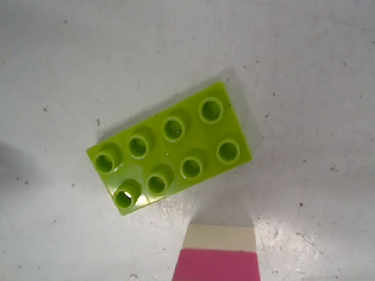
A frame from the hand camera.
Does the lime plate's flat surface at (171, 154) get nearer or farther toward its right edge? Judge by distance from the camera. nearer
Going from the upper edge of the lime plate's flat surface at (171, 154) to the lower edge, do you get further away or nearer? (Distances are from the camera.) further away
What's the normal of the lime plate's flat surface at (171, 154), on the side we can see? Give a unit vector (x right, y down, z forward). x=-0.18, y=0.17, z=-0.97
